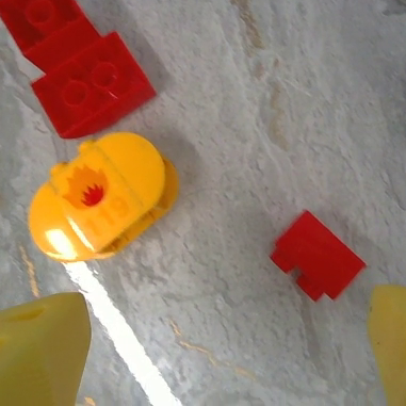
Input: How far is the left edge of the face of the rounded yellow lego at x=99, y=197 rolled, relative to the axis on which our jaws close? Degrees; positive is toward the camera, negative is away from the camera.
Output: -2
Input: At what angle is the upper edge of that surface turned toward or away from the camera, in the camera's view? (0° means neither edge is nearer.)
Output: Away by 6 degrees
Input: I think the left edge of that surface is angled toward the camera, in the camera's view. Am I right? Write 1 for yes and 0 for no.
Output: 0
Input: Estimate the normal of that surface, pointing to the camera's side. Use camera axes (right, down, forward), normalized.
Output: [-0.09, -0.08, -0.99]
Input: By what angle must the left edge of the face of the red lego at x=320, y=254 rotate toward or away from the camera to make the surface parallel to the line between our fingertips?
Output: Turn it toward the camera by 6 degrees
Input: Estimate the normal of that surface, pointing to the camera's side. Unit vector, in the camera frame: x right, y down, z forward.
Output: [-0.16, -0.03, -0.99]
